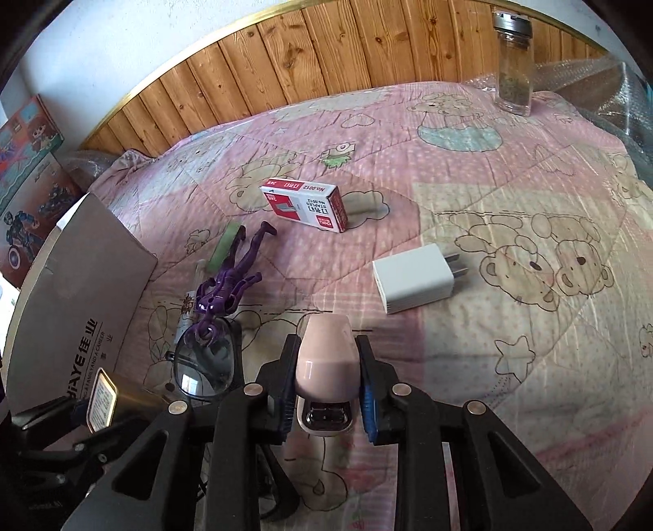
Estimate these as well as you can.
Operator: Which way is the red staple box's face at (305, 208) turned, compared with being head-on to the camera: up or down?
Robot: down
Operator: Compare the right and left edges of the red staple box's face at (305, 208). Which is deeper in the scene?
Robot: the left edge
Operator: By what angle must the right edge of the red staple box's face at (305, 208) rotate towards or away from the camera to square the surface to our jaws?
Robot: turn it away from the camera by 30 degrees
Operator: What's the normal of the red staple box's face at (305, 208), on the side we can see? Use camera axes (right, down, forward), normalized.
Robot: [-0.50, 0.76, -0.41]
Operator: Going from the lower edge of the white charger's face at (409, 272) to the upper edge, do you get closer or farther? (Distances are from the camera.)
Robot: farther
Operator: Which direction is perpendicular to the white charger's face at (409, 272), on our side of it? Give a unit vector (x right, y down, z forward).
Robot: [-0.26, -0.56, -0.79]
